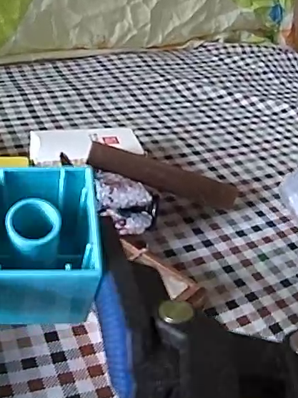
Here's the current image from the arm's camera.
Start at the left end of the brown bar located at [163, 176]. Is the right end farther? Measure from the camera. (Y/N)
Y
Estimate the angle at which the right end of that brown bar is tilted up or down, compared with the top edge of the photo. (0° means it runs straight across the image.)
Down by 18 degrees.
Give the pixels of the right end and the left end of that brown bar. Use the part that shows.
[237, 200] and [89, 151]
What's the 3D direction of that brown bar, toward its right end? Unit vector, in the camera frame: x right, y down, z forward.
x=0.93, y=0.31, z=0.22
